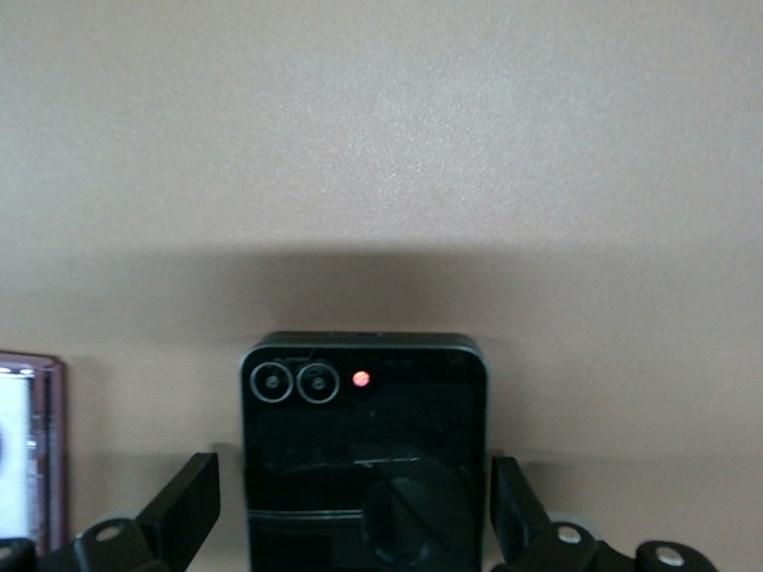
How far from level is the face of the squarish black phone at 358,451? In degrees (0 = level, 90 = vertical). 2 degrees
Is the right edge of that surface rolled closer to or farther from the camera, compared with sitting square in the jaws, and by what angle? 0 degrees
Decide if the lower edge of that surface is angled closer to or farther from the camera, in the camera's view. farther from the camera
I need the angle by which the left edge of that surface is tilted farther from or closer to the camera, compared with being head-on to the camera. farther from the camera by 4 degrees
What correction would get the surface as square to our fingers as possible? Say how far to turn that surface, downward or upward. turn it upward by 3 degrees
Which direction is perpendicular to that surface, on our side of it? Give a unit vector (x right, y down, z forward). (-0.02, 0.13, -0.99)
